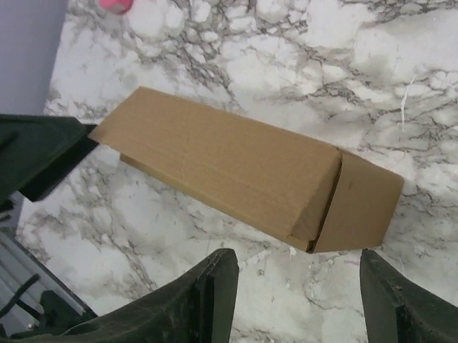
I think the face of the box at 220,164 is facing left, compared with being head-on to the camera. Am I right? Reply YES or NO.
YES
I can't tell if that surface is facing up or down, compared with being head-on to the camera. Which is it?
up
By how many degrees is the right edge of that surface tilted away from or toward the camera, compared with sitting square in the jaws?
toward the camera by 22 deg
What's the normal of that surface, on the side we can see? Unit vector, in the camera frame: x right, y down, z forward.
(-0.54, -0.47, -0.69)
